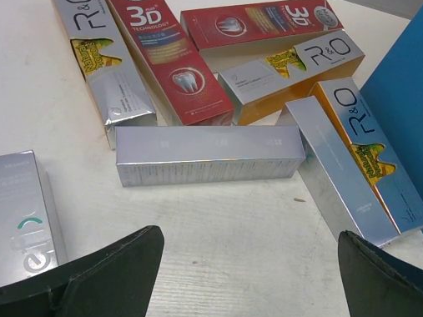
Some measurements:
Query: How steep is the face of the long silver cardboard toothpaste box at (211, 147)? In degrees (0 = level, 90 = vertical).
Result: 2 degrees
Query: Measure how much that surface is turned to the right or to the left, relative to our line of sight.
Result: to the right by 8 degrees
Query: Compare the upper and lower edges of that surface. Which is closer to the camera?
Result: the lower edge
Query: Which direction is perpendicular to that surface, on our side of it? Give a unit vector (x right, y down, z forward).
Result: [0.11, -0.48, -0.87]
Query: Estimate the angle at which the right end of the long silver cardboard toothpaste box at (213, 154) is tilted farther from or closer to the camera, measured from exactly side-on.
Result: farther from the camera by 9 degrees
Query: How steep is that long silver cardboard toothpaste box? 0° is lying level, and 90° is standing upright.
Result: 1 degree
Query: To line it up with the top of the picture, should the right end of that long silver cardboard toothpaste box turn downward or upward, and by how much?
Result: turn it downward by 2 degrees
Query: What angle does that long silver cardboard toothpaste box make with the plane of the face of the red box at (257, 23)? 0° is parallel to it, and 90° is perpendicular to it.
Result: 1 degree
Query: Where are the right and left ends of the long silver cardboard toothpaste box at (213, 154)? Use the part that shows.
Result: (304, 152) and (116, 158)
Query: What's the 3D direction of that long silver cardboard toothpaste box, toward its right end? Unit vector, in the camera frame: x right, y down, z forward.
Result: [0.99, -0.04, 0.14]
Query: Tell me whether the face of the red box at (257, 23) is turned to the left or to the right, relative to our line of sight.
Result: to the right
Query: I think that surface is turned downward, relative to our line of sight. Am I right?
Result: no
